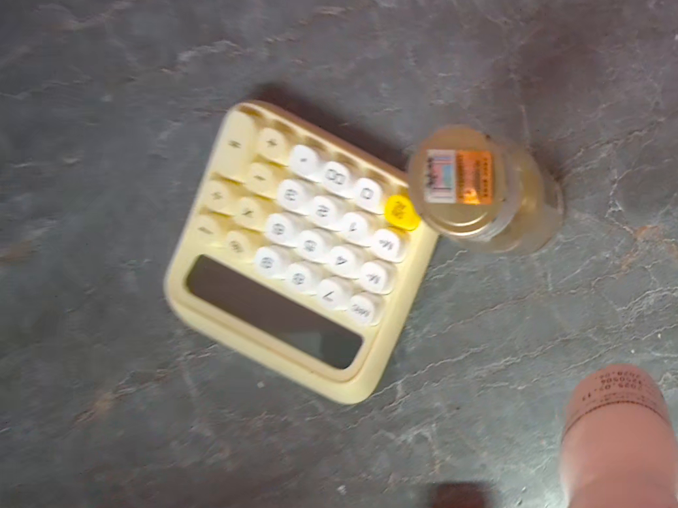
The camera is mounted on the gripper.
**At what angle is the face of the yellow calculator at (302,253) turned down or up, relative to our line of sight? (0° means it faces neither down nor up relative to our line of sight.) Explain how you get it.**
Normal (right, down, forward): (-0.57, 0.01, -0.82)
Result: Down by 1 deg

